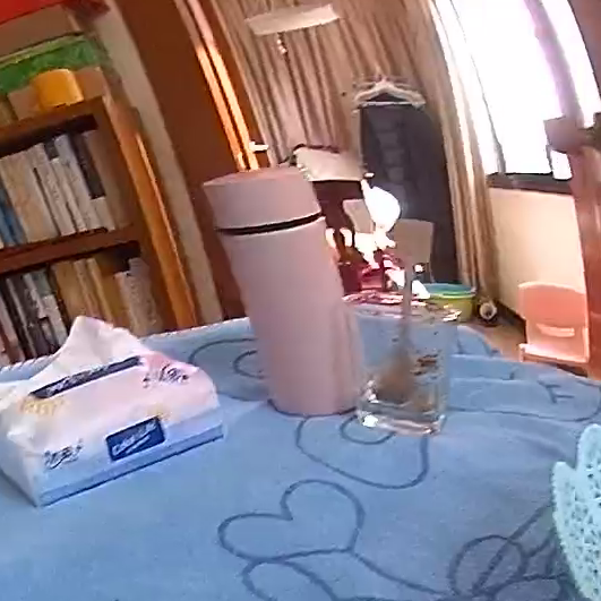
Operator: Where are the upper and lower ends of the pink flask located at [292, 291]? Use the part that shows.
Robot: [255, 170] and [321, 415]
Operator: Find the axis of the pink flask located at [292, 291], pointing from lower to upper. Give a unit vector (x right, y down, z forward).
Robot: x=-0.18, y=-0.95, z=-0.24
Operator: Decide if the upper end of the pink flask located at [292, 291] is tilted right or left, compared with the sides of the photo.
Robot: Left.
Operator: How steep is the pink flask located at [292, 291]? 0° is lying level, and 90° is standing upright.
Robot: 85°.
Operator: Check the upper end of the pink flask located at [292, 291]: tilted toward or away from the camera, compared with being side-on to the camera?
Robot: Toward.
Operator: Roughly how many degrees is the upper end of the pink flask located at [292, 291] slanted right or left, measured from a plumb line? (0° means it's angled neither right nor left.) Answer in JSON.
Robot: {"direction": "left", "degrees": 5}
